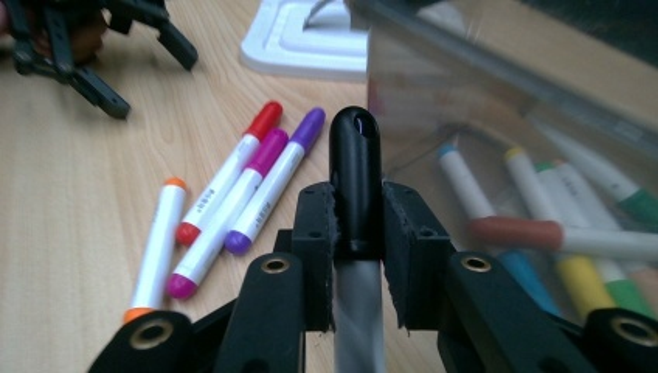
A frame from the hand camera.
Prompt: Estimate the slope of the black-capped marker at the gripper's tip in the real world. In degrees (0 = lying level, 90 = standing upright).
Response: 24°.

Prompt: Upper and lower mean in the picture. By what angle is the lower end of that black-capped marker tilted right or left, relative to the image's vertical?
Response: 3° right.

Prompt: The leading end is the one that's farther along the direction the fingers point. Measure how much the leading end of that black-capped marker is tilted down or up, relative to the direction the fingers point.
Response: 57° up.

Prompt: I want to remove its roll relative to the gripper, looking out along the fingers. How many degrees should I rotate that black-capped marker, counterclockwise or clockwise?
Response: Turn it 3° clockwise.

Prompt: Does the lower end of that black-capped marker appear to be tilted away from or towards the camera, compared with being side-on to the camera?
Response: Towards.

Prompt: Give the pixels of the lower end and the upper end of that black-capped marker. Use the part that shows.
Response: x=362, y=259 and x=353, y=106

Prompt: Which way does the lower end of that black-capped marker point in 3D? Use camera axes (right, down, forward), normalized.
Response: [0.03, 0.96, -0.27]

